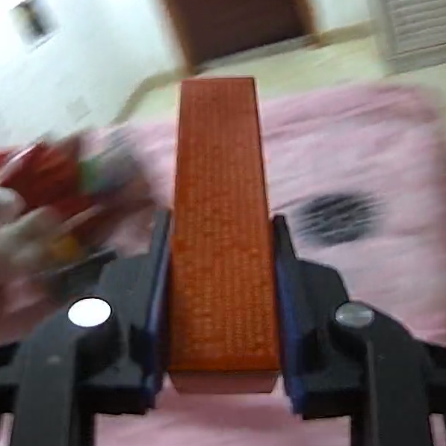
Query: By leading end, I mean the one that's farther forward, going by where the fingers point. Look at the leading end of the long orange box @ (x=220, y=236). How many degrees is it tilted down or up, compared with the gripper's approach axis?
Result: 31° up
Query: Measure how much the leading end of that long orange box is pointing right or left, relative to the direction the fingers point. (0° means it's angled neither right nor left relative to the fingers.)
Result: 1° left
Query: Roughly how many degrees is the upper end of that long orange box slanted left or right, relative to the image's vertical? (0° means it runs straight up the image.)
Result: 1° left
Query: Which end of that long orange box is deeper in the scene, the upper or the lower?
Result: upper
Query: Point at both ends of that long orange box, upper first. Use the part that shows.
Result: (x=216, y=77) and (x=224, y=394)
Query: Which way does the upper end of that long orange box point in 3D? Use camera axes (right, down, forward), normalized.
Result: (-0.02, -0.86, 0.52)
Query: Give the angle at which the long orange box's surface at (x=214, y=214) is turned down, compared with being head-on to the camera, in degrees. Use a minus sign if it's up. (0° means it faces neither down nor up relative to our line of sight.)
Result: -32
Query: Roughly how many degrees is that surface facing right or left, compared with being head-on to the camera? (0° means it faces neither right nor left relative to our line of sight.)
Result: 3° left
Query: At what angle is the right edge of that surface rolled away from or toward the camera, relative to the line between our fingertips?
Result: 2° toward
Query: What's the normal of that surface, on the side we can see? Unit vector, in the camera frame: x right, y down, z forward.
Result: (-0.03, -0.51, -0.86)
